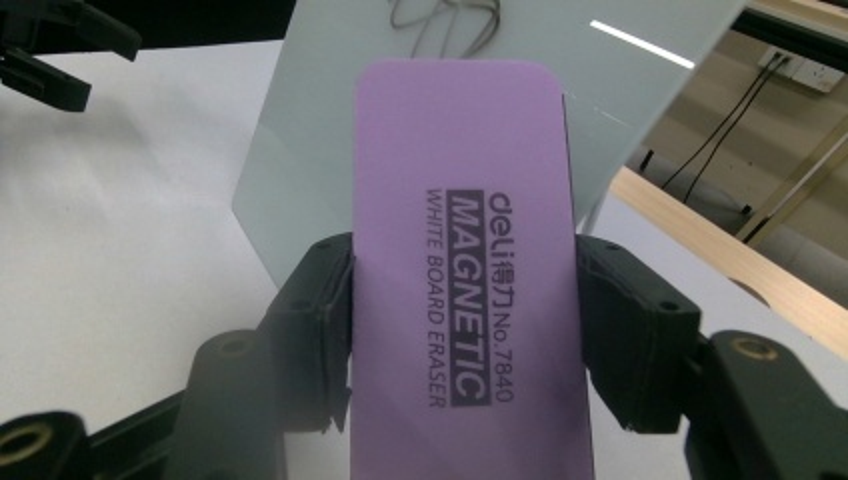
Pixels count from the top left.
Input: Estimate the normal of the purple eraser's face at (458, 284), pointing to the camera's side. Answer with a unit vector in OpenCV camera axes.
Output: (-0.01, -0.13, -0.99)
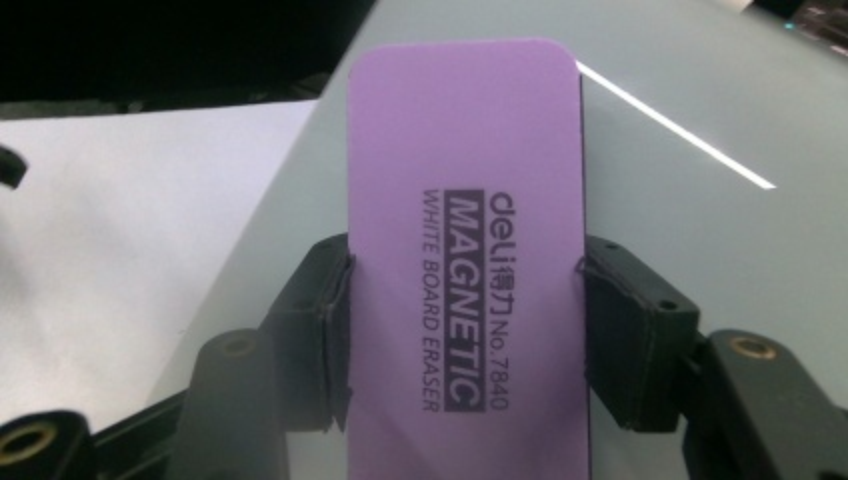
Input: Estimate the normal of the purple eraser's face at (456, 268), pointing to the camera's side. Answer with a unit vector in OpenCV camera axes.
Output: (-0.10, -0.02, -1.00)
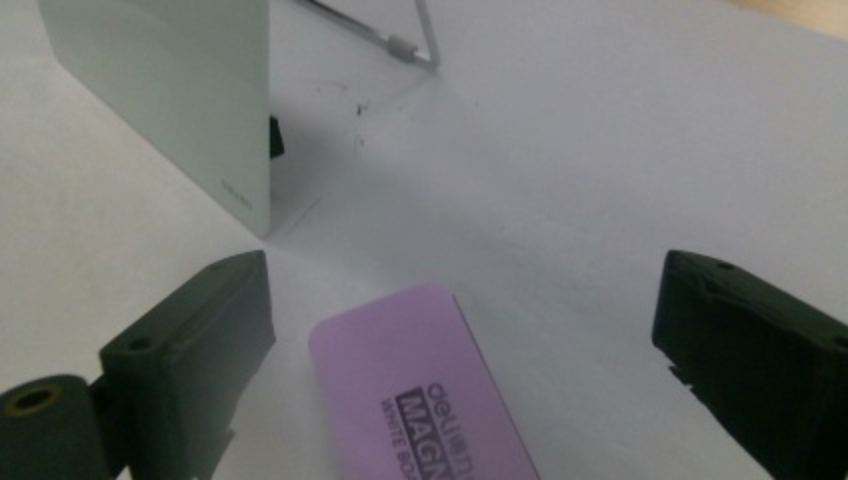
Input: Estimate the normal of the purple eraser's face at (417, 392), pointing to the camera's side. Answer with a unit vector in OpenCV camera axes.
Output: (-0.05, -0.53, -0.85)
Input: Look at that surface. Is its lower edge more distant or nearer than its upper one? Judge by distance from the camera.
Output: Nearer.
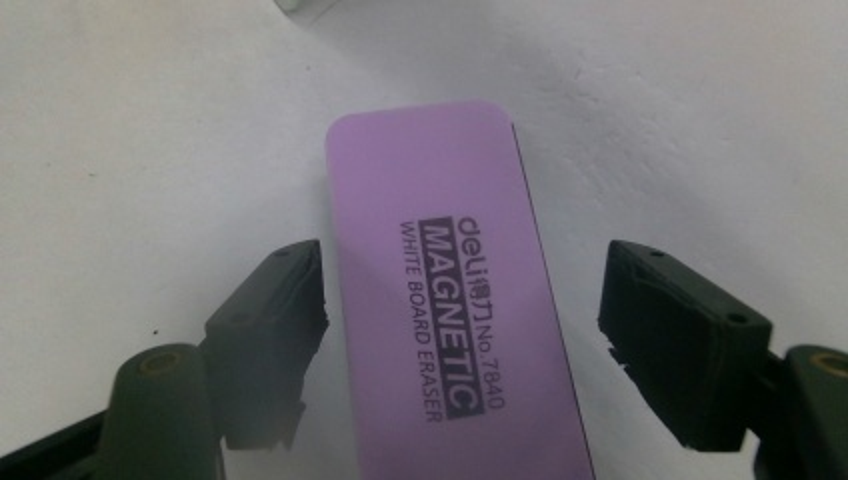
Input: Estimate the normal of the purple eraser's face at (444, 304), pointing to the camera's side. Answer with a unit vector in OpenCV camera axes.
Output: (0.02, -0.26, -0.97)
